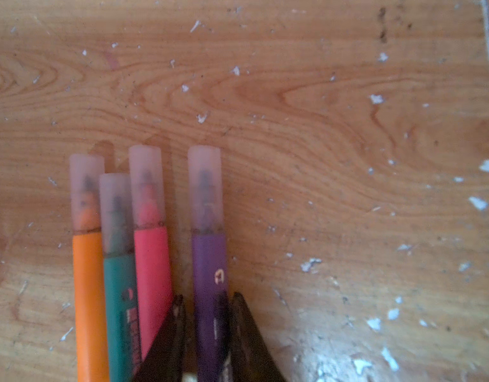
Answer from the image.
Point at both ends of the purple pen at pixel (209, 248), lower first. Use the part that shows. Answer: (214, 381) and (205, 145)
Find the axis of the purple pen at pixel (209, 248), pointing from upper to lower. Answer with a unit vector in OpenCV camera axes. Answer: (0.07, 0.98, -0.16)
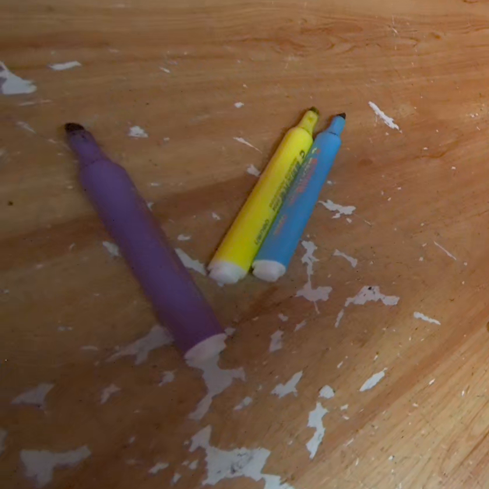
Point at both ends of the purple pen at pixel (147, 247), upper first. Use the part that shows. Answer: (76, 121) and (209, 357)
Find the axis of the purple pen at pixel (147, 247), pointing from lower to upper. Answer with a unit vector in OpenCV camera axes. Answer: (-0.42, -0.84, 0.34)
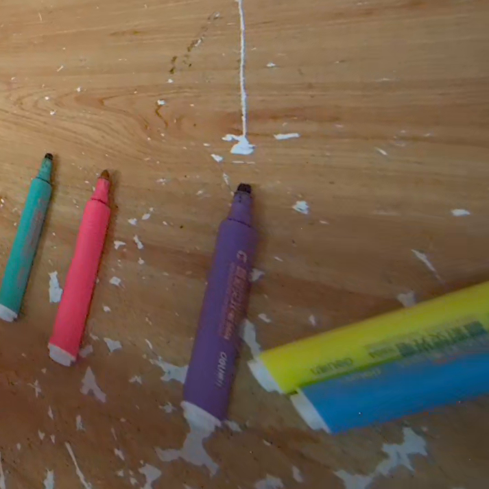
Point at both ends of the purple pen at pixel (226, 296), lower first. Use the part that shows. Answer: (203, 417) and (247, 184)
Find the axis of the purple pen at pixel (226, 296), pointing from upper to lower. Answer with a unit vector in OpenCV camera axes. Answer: (-0.22, 0.89, -0.40)
